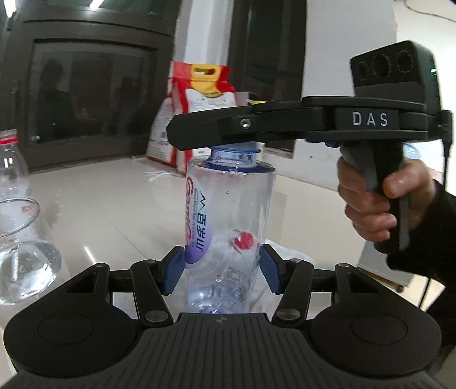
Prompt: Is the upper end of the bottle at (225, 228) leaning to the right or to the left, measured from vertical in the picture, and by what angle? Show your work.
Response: Ends: upper (234, 139); lower (215, 315)
Result: 6° right.

